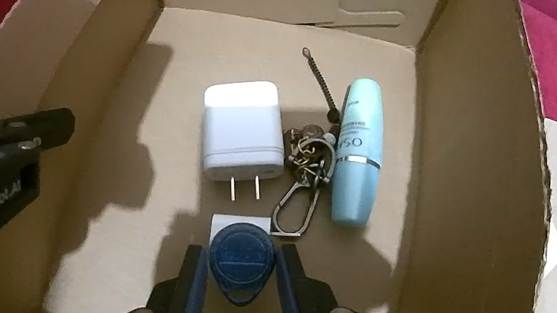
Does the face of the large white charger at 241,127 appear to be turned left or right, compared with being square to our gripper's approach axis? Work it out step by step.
Normal (right, down, forward): x=-0.01, y=-0.36, z=-0.93
Fingers: x=-0.11, y=-0.22, z=0.97
Result: Left
